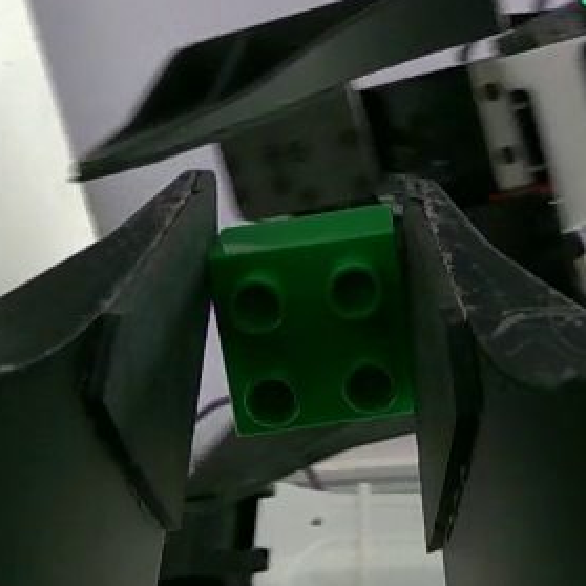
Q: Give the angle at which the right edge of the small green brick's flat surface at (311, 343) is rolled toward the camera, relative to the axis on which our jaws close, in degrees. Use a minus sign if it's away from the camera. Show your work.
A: Normal (right, down, forward): (-0.14, 0.40, -0.90)
Line between the fingertips: (1.00, 0.01, -0.06)
Result: 4
